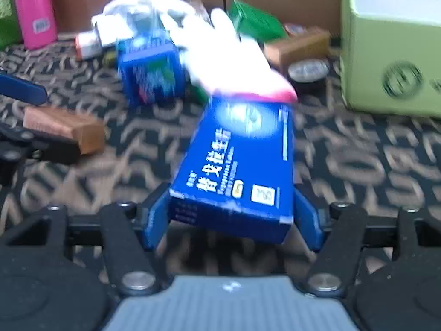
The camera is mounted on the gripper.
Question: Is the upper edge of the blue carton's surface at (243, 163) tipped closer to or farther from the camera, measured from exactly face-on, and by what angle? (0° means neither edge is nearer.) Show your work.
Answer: Normal (right, down, forward): x=0.11, y=-0.70, z=-0.71
Result: 45° farther

